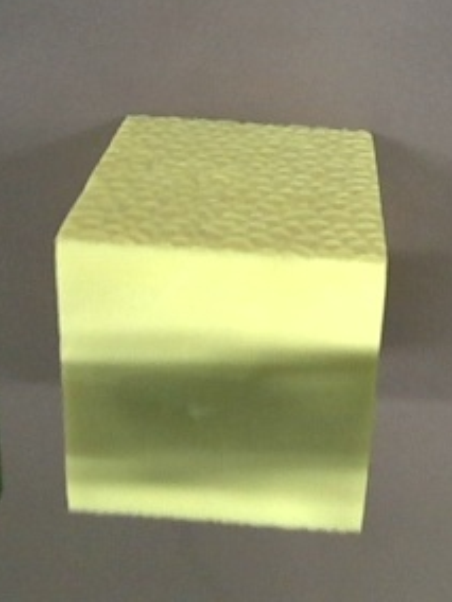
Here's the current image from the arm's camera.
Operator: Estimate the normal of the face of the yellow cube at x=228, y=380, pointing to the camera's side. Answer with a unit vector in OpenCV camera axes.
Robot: x=-0.12, y=0.53, z=-0.84
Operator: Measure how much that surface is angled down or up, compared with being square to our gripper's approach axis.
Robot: 12 degrees down.
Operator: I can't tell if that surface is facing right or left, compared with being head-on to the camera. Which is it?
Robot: Left.
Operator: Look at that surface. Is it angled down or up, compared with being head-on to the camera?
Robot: Down.
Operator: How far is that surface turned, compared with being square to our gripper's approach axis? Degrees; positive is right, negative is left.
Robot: -3
